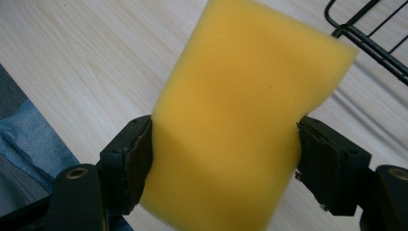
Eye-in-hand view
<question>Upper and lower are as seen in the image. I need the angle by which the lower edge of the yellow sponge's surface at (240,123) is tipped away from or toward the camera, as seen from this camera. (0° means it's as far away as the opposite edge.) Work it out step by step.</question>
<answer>Normal (right, down, forward): x=-0.07, y=0.02, z=-1.00
Result: 3 degrees away</answer>
